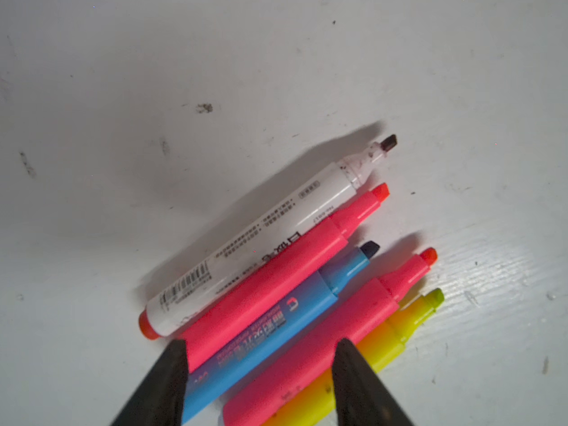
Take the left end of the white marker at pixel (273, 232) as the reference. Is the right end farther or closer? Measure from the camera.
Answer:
closer
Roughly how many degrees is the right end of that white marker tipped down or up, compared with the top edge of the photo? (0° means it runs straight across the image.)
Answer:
38° up
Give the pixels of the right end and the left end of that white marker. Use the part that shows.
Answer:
(396, 136) and (143, 333)
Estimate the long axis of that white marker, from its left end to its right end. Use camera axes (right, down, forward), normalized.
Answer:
(0.80, -0.59, -0.08)
